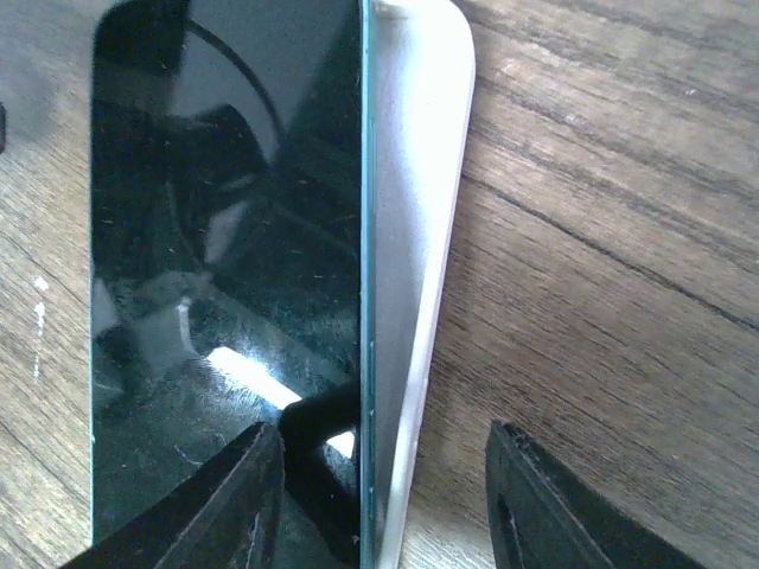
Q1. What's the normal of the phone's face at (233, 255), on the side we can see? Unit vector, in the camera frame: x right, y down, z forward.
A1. x=-0.24, y=0.02, z=-0.97

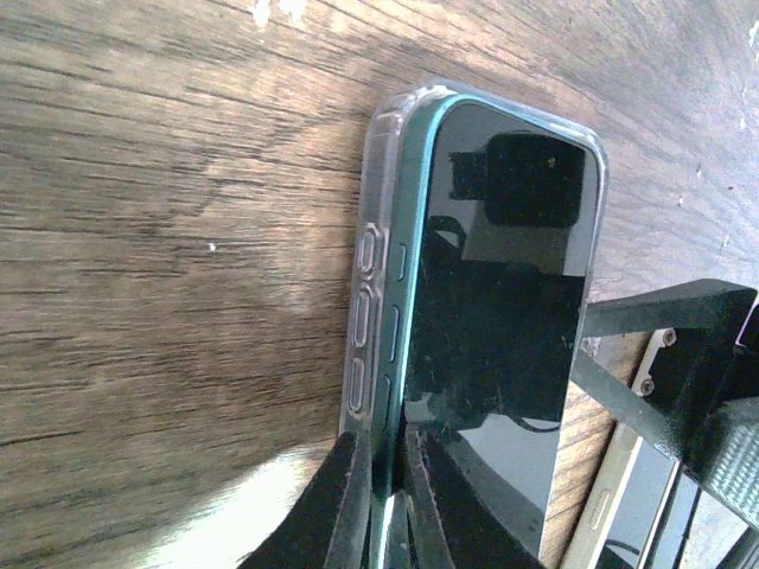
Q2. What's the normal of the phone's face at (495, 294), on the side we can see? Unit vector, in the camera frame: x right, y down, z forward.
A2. x=0.60, y=0.18, z=-0.78

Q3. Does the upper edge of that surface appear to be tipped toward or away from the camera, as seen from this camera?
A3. toward

